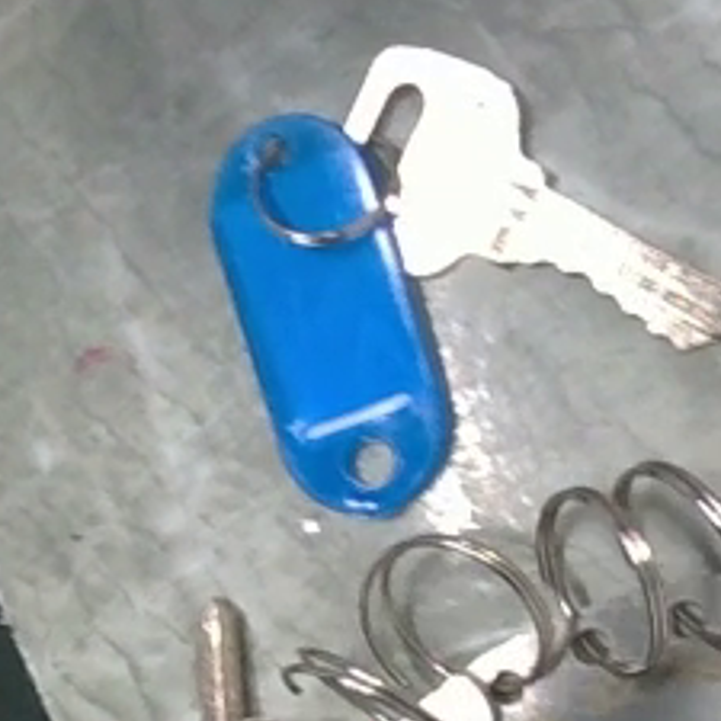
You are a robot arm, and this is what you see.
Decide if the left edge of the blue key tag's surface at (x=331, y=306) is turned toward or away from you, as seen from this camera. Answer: Away from me
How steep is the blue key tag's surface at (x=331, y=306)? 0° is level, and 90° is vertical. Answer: 4°
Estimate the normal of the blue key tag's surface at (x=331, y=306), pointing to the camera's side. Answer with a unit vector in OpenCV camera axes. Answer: x=-0.29, y=-0.09, z=-0.95
